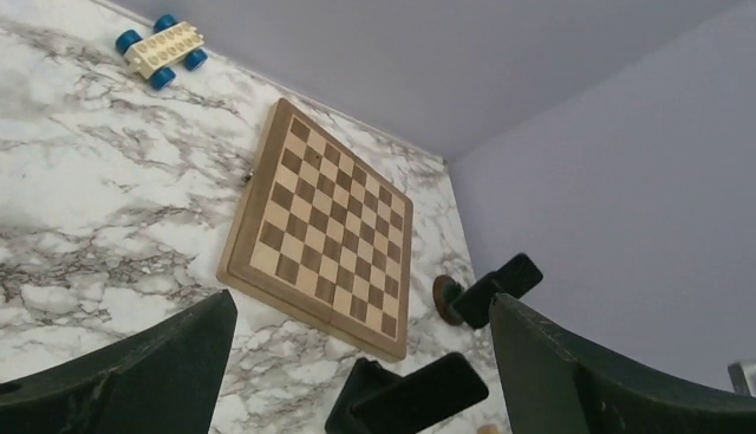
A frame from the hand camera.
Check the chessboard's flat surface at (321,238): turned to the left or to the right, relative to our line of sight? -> right
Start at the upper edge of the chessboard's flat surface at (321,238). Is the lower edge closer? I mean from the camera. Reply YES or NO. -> YES
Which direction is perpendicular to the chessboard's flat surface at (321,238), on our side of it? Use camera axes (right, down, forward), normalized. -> [0.72, -0.38, -0.57]
